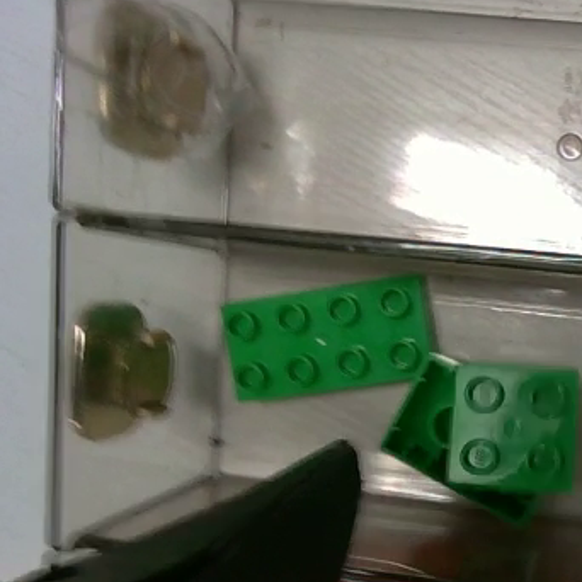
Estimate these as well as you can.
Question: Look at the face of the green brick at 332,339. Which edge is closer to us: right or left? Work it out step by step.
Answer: Normal (right, down, forward): (-0.39, 0.03, -0.92)
Result: Right.

